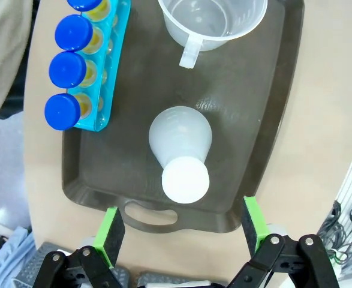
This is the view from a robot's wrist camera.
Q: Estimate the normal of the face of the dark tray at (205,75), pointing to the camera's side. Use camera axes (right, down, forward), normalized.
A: x=0.01, y=0.31, z=-0.95
